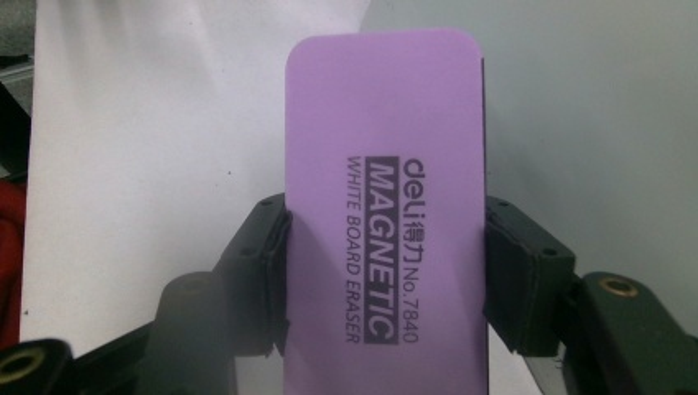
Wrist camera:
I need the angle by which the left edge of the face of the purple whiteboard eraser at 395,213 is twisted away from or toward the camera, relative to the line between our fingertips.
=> 5° away
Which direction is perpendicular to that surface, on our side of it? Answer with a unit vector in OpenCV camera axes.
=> x=-0.07, y=-0.01, z=-1.00
